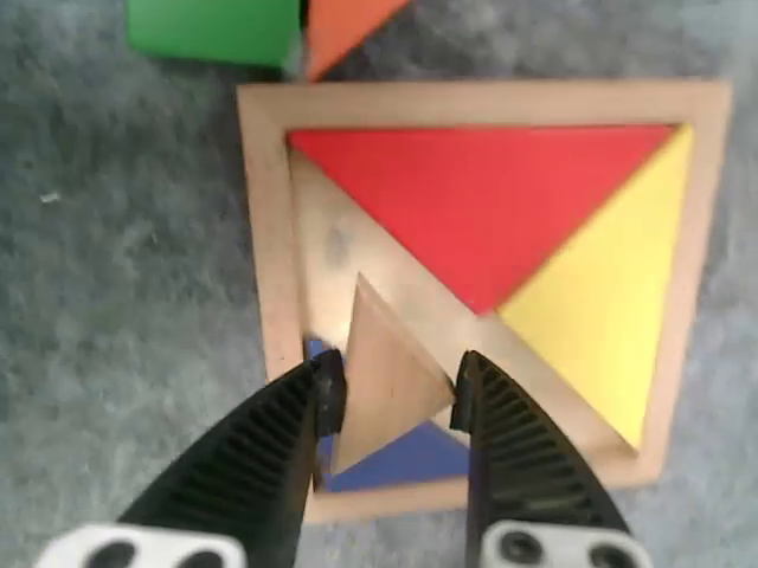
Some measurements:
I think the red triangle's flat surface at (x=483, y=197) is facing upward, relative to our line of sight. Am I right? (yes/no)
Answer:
no
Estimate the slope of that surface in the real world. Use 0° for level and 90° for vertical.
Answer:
0°
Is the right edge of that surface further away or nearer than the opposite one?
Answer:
further away
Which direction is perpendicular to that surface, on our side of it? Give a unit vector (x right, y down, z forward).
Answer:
[0.13, 0.32, -0.94]
